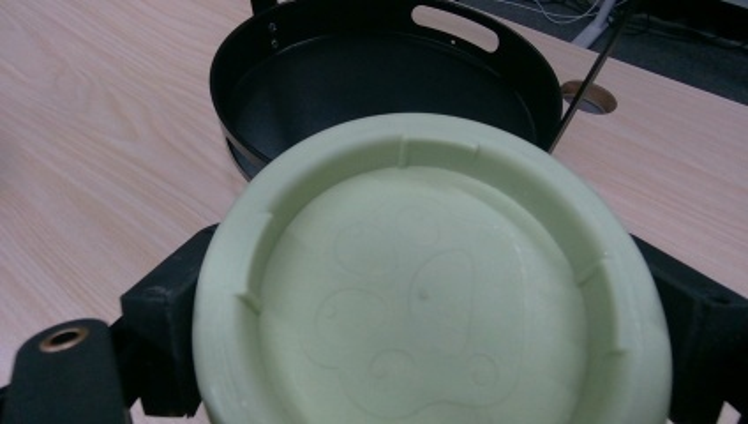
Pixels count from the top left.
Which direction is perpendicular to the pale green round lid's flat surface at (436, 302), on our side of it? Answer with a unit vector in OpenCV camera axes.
[0.00, -0.40, -0.91]
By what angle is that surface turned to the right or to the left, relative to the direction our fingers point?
1 degree left
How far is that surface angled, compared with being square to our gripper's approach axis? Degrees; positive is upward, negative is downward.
42
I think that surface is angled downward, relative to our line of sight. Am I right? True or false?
false
